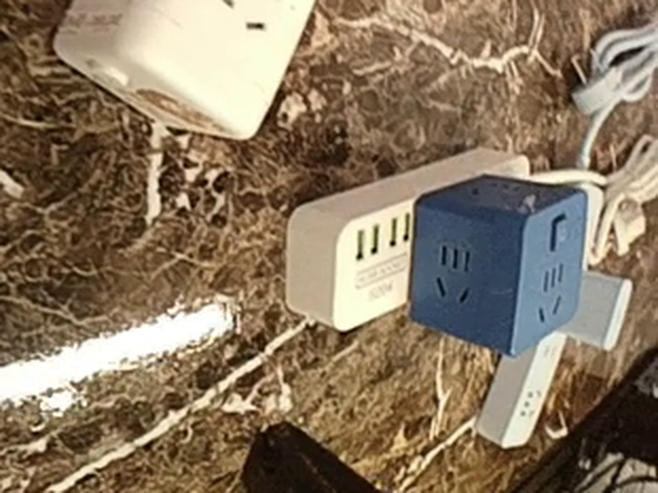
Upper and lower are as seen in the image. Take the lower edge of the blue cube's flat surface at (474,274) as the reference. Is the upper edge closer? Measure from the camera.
Yes.
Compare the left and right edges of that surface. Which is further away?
Left.
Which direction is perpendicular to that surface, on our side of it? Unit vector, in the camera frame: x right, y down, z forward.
[-0.72, 0.21, -0.66]
